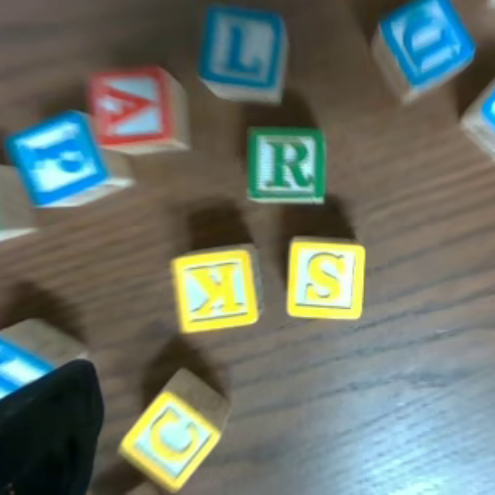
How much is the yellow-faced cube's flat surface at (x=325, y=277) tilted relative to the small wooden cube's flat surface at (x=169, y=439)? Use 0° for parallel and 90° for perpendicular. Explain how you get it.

Normal (right, down, forward): x=-0.10, y=0.10, z=-0.99
Other normal: x=-0.10, y=0.08, z=-0.99
Result: 1 deg

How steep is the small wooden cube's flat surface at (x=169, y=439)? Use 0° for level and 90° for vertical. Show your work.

Normal (right, down, forward): x=-0.10, y=0.08, z=-0.99
Up: x=-0.12, y=0.08, z=-0.99
Result: 1 deg

